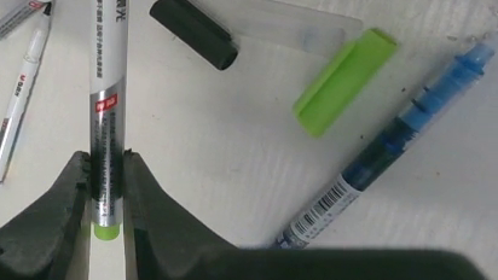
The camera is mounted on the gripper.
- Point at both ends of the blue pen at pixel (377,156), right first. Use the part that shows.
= (492,44) and (279,252)
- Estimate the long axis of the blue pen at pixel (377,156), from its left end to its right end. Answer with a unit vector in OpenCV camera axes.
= (0.55, -0.72, -0.43)
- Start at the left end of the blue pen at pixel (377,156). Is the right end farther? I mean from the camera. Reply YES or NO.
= NO
